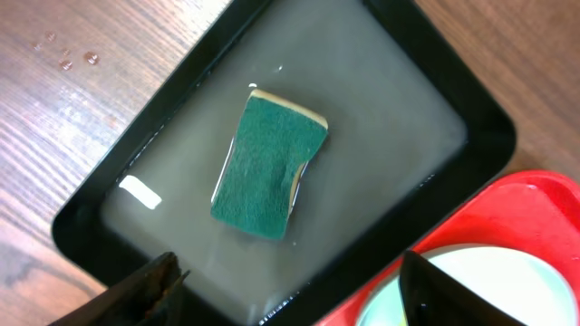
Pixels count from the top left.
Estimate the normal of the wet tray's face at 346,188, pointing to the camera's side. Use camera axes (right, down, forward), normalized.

[0.00, 0.26, -0.96]

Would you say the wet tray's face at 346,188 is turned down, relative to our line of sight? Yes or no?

yes

